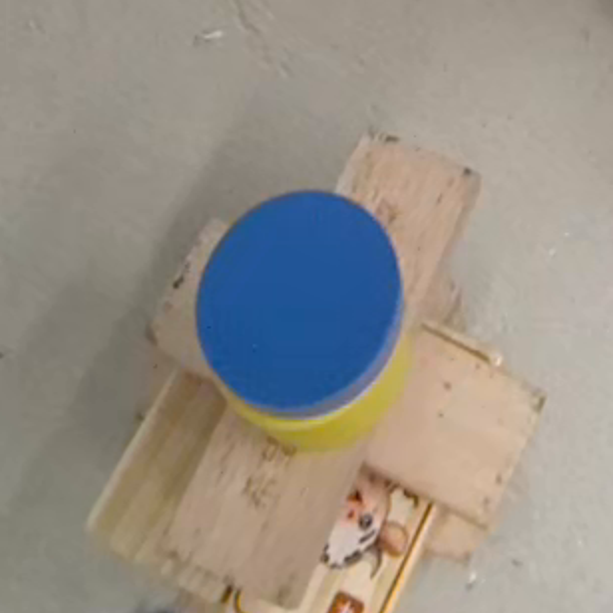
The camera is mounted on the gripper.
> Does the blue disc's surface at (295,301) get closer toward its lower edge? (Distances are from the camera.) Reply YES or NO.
YES
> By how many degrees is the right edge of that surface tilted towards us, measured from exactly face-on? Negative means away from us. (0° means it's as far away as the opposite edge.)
6
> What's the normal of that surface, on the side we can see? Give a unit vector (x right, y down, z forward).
x=-0.10, y=-0.14, z=-0.98
